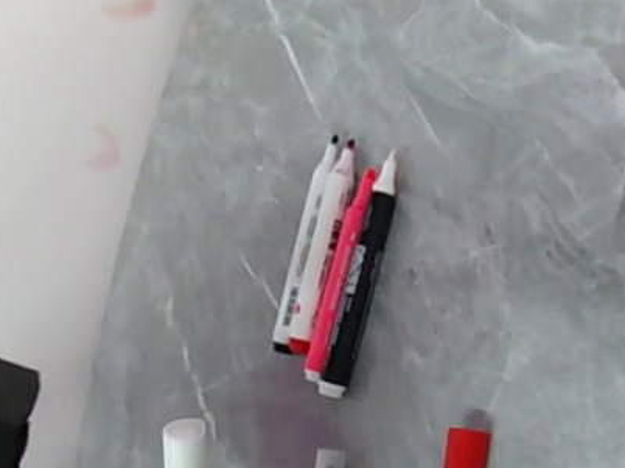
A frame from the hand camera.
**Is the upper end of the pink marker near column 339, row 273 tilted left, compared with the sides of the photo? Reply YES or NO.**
NO

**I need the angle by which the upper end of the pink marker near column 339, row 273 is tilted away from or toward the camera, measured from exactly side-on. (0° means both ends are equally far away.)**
Away by 6°.

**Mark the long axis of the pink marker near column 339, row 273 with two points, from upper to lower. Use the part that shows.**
column 369, row 167 and column 309, row 380

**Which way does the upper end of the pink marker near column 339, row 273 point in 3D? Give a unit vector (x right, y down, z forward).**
x=0.27, y=-0.95, z=0.15

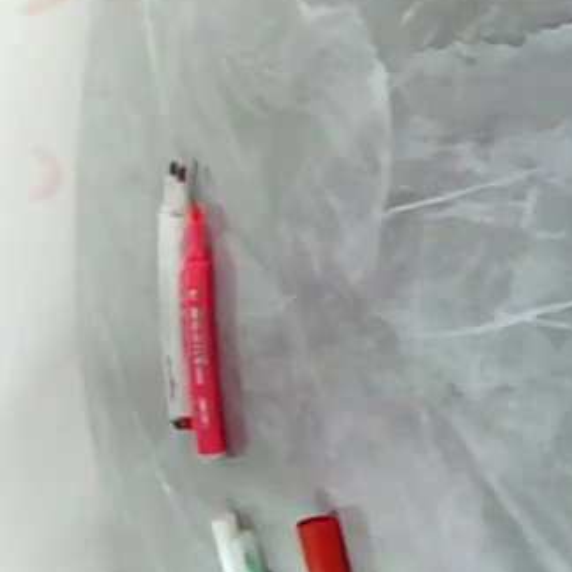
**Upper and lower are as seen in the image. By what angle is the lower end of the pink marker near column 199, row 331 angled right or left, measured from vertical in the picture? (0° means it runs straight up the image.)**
Right by 4°.

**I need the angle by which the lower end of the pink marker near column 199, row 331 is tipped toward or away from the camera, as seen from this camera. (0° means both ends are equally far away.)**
Away by 5°.

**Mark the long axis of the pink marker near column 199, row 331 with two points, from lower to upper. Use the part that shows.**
column 212, row 457 and column 196, row 205

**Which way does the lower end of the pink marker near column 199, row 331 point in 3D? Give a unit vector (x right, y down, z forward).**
x=0.05, y=1.00, z=0.04

